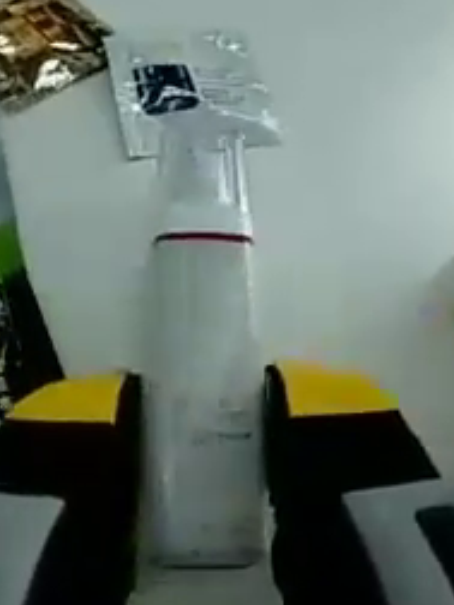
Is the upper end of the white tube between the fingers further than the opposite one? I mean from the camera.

Yep.

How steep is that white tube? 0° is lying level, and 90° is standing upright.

3 degrees.

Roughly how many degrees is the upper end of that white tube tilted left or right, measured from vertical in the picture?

0 degrees.

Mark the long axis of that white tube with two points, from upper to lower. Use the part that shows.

(204, 121) and (206, 566)

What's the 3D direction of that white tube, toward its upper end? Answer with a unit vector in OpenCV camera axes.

x=-0.03, y=-0.91, z=0.40

